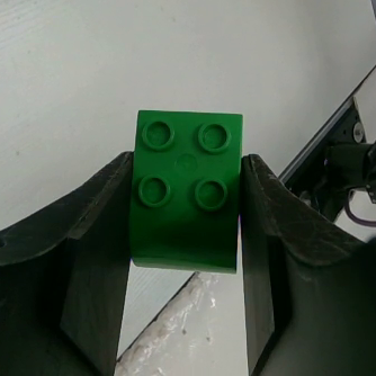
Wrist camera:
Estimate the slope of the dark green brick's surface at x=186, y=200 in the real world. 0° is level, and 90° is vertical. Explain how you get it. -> Normal (right, down, forward): [-0.09, -0.04, -1.00]
Up: [0.68, 0.12, -0.72]
Result: 49 deg
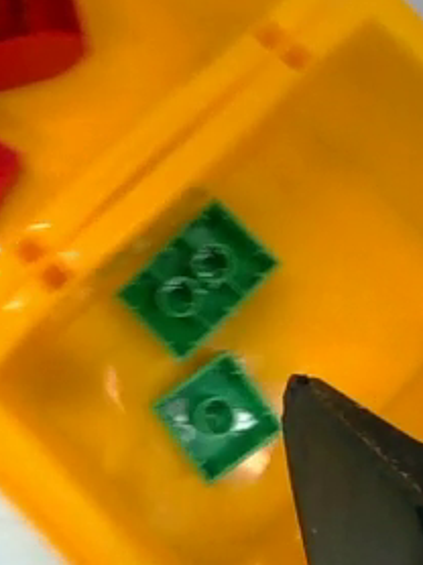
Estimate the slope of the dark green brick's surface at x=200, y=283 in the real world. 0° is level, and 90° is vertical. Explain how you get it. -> Normal (right, down, forward): [0.15, -0.07, -0.99]
Up: [0.17, -0.12, -0.98]
Result: 3 deg
